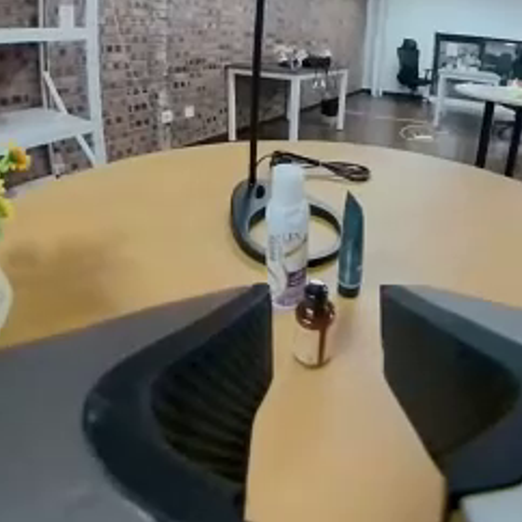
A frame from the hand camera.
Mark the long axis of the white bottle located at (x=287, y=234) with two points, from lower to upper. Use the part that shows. (x=287, y=307) and (x=287, y=164)
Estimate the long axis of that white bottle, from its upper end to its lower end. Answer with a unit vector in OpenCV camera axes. [0.03, 0.85, 0.53]
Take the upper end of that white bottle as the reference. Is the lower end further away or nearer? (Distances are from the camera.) Further away
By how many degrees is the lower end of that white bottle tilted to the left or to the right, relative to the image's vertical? 0°
